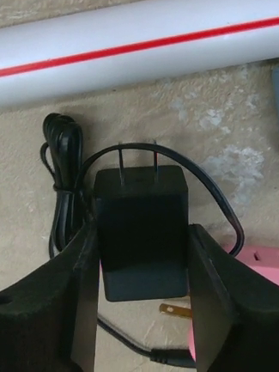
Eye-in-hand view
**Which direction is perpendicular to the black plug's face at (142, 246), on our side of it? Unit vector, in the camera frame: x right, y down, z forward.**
(0.02, 0.40, -0.92)

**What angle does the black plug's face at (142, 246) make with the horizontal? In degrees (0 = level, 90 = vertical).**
1 deg.

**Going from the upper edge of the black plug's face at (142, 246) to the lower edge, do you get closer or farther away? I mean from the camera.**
Farther away.

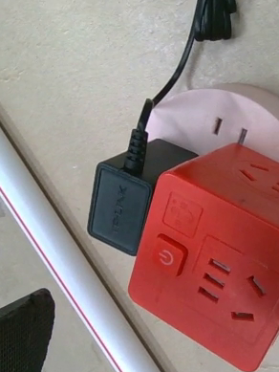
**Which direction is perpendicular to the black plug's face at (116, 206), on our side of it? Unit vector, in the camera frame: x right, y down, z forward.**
(-0.55, 0.18, -0.81)

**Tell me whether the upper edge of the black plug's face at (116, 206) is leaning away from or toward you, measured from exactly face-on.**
Toward.

